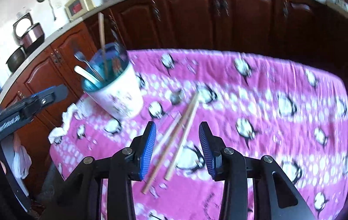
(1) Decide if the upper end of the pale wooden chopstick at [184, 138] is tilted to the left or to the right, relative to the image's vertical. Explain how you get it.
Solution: Ends: upper [199, 94]; lower [166, 180]
Result: right
